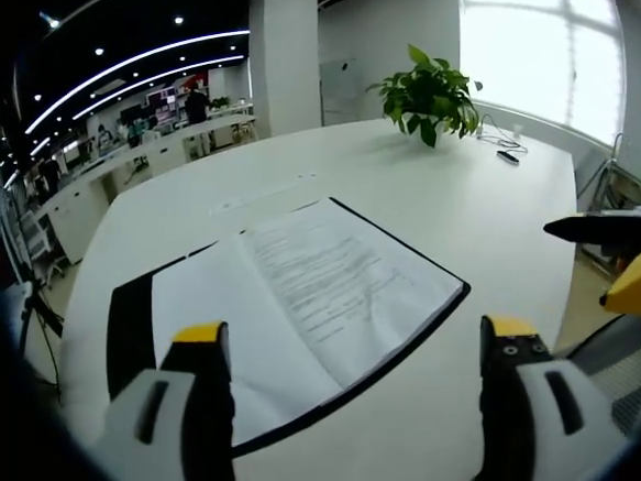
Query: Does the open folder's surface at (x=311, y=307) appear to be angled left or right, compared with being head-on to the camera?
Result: Left.
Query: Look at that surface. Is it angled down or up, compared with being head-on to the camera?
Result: Up.
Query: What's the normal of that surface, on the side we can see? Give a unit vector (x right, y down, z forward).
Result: (-0.14, -0.77, -0.62)
